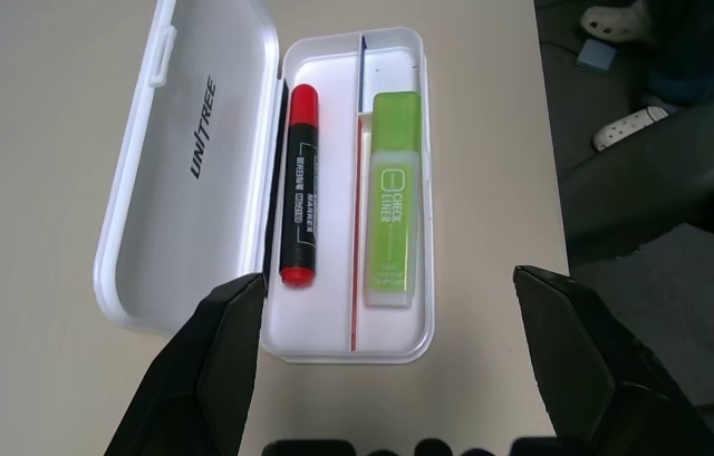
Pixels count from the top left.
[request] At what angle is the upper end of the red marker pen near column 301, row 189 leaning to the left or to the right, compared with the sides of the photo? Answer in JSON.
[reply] {"direction": "right", "degrees": 2}
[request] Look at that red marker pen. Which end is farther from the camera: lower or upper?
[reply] Upper
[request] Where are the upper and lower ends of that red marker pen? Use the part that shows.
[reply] column 305, row 85 and column 297, row 287
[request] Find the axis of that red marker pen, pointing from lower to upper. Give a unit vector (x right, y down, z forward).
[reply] (-0.01, -0.90, 0.43)
